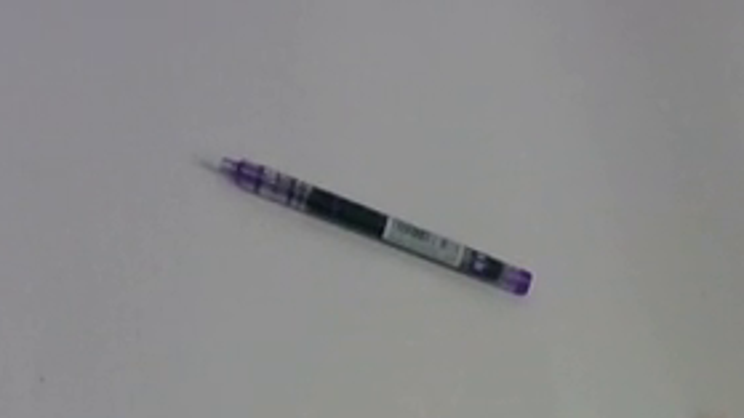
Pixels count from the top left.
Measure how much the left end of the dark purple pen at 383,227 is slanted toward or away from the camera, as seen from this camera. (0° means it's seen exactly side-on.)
4 degrees toward the camera
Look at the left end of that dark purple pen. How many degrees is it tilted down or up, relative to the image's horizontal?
21 degrees up
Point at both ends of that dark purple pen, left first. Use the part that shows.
218,163 and 531,285
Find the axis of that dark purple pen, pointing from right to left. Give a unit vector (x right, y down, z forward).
[-0.95, -0.32, -0.05]
